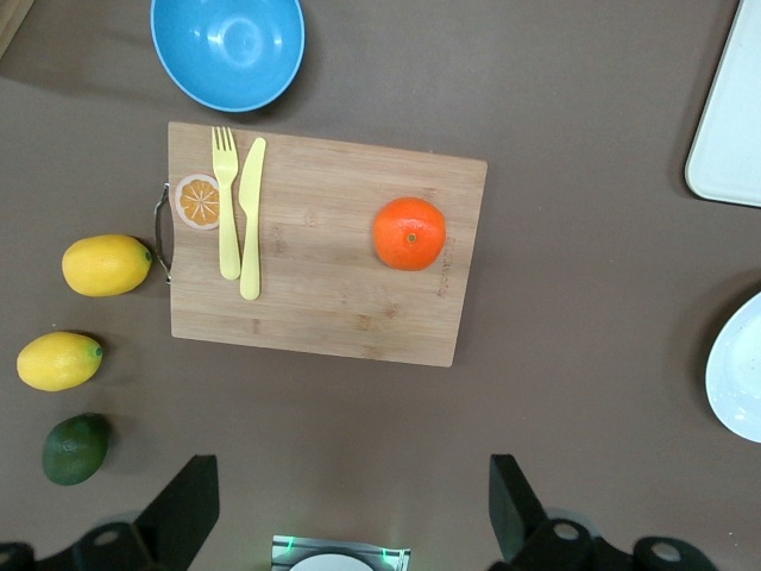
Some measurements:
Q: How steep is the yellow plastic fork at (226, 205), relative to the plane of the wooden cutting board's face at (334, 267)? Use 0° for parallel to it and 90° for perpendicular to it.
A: 1°.
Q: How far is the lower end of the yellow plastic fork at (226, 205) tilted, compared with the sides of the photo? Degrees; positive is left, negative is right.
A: -3
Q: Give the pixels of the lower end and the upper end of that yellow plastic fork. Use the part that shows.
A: (230, 279) and (223, 127)
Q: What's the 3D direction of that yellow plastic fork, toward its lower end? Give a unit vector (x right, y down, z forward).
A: [-0.04, 0.96, 0.27]
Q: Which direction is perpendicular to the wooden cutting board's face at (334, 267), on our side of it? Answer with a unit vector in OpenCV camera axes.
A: [0.01, 0.28, -0.96]
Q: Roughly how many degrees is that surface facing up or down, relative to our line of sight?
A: Down by 14°.
